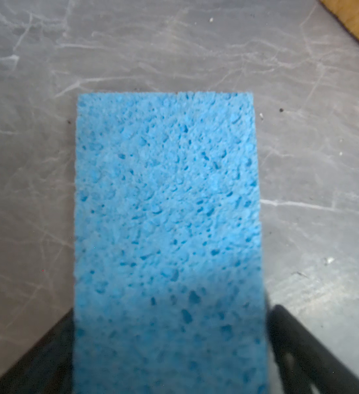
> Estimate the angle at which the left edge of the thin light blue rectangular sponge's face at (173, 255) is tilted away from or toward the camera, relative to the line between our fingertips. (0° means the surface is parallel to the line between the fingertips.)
0 degrees
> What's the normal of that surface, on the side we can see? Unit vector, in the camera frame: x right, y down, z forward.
[0.02, -0.11, -0.99]
